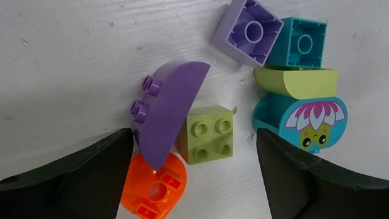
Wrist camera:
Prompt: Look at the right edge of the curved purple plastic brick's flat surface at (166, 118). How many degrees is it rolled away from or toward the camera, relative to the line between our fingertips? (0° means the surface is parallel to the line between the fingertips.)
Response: Away from the camera by 17°

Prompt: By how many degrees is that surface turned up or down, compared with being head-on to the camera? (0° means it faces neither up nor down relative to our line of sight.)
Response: Down by 18°

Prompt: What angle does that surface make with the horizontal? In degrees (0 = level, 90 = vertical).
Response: 7°

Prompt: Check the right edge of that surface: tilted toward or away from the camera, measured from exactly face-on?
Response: Away from the camera

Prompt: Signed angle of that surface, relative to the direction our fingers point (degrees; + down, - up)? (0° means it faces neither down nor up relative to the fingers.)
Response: -35

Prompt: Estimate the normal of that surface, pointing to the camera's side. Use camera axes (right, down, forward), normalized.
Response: (0.25, 0.27, -0.93)

